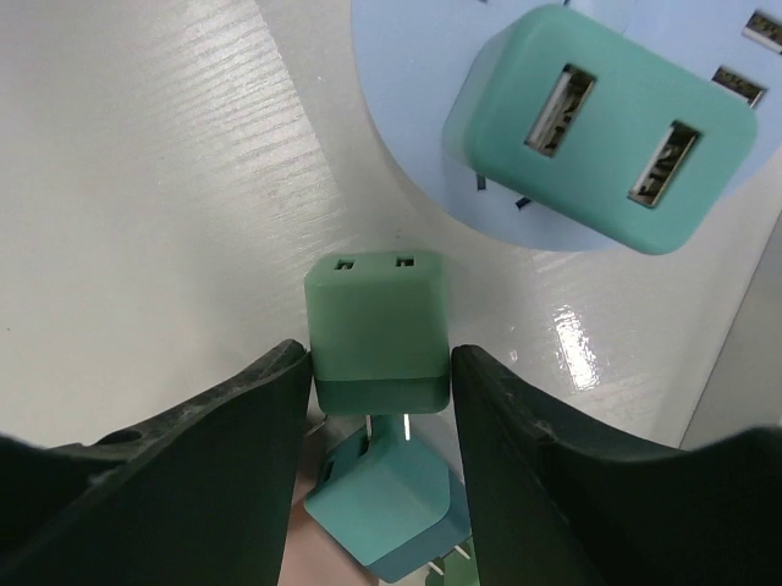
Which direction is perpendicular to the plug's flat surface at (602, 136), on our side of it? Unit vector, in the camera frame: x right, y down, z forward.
(-0.04, 0.35, -0.94)
